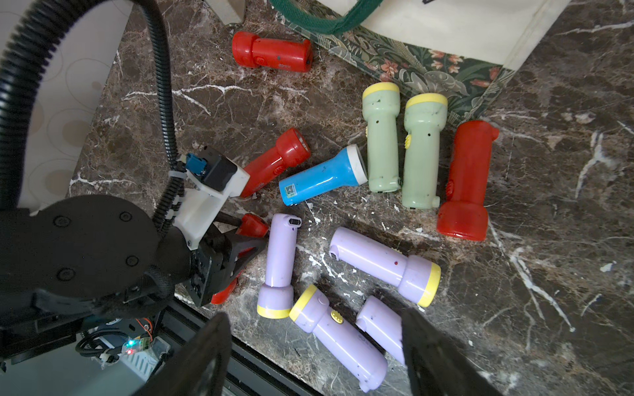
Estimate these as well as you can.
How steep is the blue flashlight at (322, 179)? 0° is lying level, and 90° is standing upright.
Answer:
10°.
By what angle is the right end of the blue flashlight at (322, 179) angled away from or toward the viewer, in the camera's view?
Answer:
21° toward the viewer.
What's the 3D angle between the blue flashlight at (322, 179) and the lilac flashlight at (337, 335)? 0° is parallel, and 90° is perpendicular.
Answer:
58°.
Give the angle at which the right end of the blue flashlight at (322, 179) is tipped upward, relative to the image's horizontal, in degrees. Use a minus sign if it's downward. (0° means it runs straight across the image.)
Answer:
22
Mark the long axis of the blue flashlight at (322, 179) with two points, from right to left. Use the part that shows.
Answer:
(363, 162) and (281, 196)
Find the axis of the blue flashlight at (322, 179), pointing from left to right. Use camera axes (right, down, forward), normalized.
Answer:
(0.87, -0.31, -0.39)
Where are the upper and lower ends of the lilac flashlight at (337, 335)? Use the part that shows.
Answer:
(300, 296) and (382, 381)
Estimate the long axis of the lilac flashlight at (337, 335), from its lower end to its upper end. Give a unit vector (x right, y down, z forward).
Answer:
(-0.75, -0.63, 0.20)
